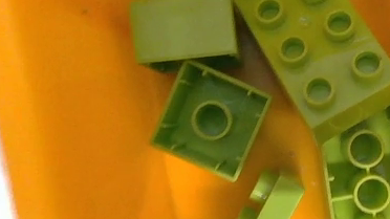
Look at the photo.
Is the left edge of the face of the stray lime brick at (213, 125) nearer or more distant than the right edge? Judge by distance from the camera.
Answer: More distant.
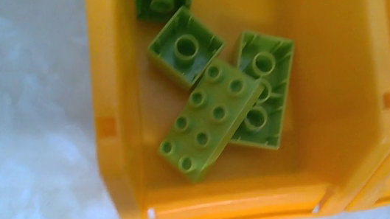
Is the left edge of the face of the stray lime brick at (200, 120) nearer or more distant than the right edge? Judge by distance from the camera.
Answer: More distant.
